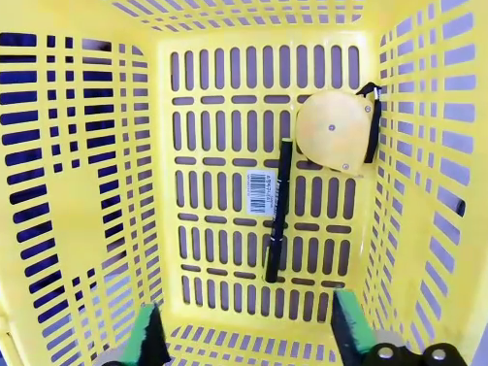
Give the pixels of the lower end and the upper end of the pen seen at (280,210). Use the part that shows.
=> (271,283) and (288,138)
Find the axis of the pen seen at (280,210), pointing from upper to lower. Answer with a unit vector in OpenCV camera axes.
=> (-0.08, 0.97, 0.24)
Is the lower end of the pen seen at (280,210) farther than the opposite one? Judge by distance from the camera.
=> yep
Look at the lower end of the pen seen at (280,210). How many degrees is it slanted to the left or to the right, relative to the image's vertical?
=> 7° to the left
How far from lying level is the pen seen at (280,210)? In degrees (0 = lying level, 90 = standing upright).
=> 0°
